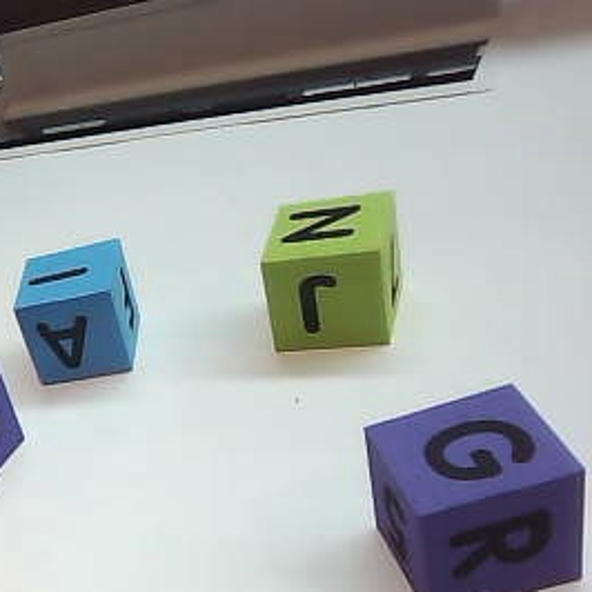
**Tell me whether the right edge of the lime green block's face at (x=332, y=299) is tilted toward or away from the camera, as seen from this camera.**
toward

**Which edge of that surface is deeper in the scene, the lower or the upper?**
lower

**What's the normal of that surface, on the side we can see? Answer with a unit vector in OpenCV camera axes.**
x=-0.15, y=0.55, z=-0.82

